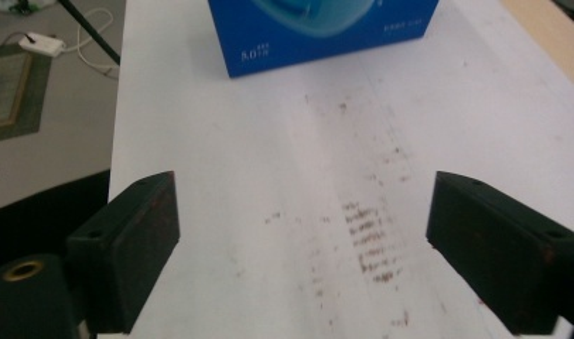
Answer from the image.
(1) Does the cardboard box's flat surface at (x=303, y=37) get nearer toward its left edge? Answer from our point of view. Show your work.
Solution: Normal (right, down, forward): x=0.23, y=0.85, z=-0.46
Result: yes
